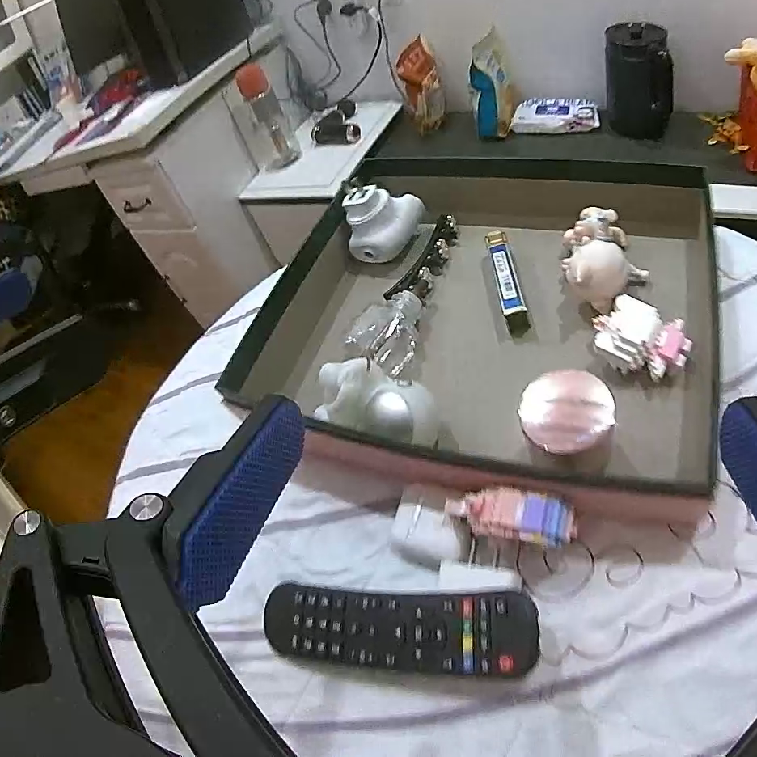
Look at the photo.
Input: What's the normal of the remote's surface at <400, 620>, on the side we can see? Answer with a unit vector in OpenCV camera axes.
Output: (-0.48, -0.49, -0.73)
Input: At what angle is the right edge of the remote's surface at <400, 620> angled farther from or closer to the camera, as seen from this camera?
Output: Closer by 28°.
